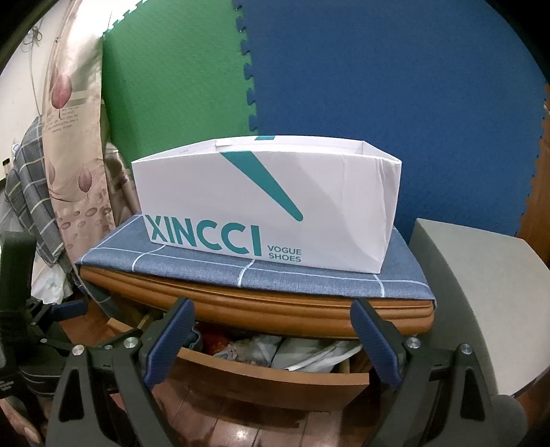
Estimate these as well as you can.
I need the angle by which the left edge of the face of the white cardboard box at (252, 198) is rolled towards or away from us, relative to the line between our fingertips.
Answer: 16° away.
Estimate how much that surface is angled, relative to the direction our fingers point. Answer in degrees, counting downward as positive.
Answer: 18
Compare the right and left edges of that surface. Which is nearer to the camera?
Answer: Right.
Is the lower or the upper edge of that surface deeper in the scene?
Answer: Lower.
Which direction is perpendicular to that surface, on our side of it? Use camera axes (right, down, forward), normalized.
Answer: x=-0.25, y=0.47, z=-0.84
